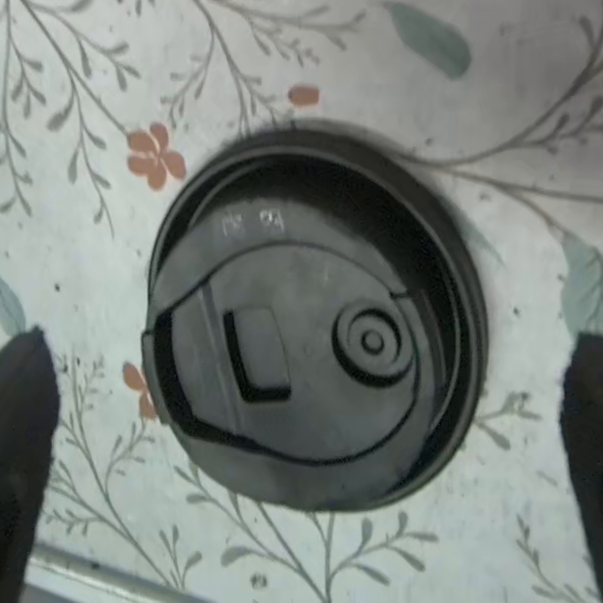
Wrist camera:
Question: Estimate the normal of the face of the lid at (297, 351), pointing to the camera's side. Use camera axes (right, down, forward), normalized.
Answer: (-0.29, 0.43, -0.85)

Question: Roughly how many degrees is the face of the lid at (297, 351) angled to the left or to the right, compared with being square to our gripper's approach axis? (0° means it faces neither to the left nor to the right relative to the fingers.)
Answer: 17° left.

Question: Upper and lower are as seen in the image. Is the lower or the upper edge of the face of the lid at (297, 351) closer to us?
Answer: Upper.

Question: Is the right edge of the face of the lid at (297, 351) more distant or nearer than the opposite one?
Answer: Nearer.

